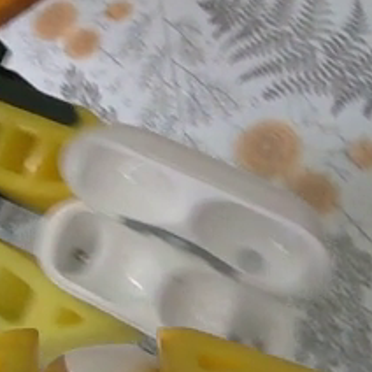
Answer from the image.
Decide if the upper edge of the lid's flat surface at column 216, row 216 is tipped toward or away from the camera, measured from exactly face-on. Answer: toward
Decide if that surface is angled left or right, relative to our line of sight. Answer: left
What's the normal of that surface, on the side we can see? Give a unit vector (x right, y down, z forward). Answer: x=-0.32, y=0.51, z=-0.80
